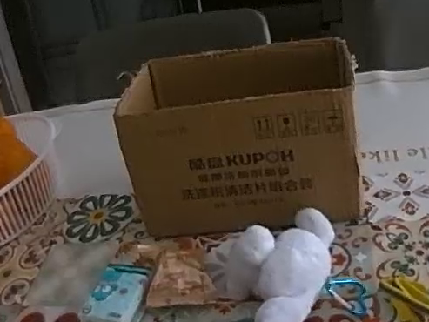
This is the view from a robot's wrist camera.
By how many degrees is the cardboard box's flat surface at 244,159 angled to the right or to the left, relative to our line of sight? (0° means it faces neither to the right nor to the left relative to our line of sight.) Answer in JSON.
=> {"direction": "left", "degrees": 6}
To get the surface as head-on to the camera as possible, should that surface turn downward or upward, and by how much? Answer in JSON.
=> {"turn": "up", "degrees": 32}
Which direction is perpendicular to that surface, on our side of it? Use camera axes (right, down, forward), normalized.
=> (-0.13, 0.54, -0.83)
